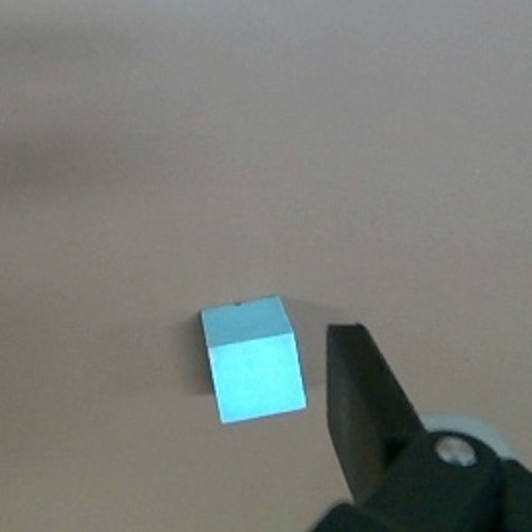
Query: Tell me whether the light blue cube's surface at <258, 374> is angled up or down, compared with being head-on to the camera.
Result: Down.
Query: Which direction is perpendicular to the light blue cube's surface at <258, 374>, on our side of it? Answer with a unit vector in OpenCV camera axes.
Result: (0.14, 0.35, -0.93)
